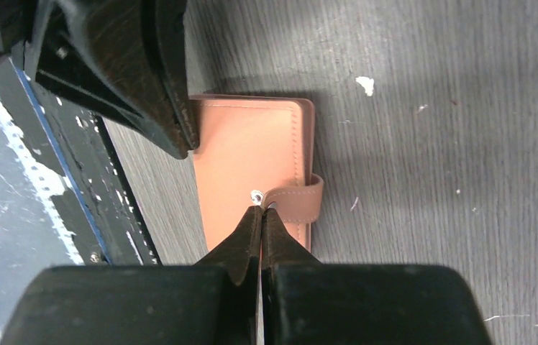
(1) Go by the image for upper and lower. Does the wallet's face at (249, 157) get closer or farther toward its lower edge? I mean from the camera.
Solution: Farther.
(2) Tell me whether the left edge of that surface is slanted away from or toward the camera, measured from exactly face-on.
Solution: Away from the camera.
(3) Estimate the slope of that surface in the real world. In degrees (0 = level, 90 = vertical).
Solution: 4 deg.
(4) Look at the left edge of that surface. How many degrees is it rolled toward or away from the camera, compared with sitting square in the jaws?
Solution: 28 deg away from the camera.
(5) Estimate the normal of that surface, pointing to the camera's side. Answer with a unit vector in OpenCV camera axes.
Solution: (-0.45, 0.38, -0.80)
